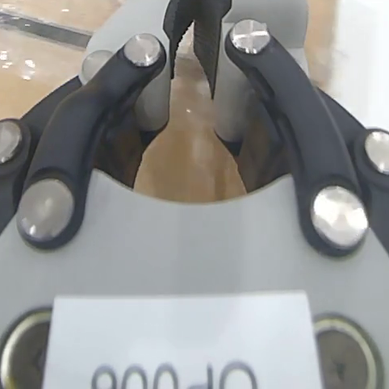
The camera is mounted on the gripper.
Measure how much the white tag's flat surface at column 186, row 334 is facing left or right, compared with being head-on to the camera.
1 deg left.
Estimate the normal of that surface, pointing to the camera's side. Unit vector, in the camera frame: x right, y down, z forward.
[0.00, -0.29, -0.96]
